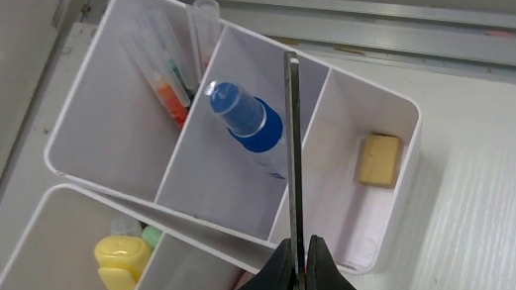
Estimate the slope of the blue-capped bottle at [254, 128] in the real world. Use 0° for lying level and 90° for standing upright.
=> 78°.
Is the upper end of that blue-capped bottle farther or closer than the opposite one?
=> Closer.
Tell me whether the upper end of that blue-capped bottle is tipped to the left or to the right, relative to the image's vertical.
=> Left.
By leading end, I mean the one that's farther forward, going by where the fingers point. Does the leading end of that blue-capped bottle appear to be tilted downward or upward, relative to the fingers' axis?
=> Down.
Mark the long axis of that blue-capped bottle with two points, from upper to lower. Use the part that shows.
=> [215, 79] and [290, 173]
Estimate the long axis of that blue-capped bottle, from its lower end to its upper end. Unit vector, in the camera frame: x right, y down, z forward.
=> (-0.42, -0.50, -0.76)
